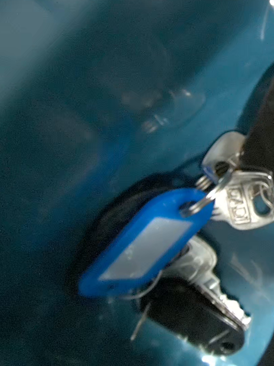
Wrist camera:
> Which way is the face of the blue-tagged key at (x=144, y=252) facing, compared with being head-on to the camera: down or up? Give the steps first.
Normal (right, down, forward): x=-0.01, y=0.61, z=-0.80
Result: down
